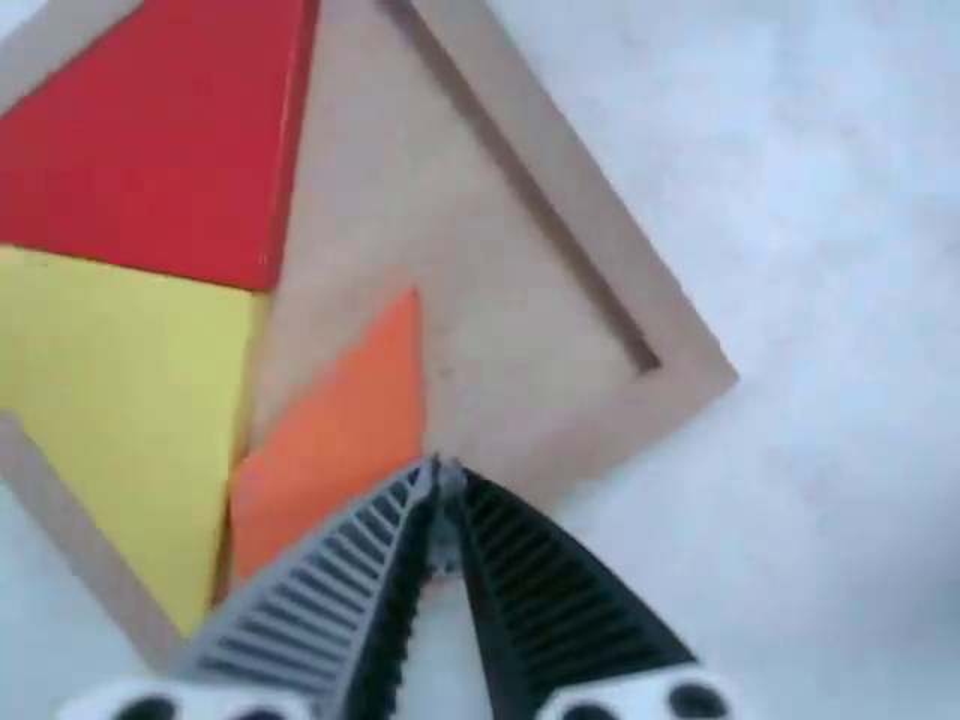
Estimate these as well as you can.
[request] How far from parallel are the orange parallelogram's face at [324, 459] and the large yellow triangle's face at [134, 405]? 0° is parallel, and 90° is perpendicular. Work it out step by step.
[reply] Normal (right, down, forward): (-0.03, -0.04, -1.00)
Other normal: (-0.02, 0.13, -0.99)
Result: 10°.
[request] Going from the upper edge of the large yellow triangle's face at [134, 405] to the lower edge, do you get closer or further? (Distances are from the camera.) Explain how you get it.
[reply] Normal (right, down, forward): (-0.02, 0.13, -0.99)
Result: Further.
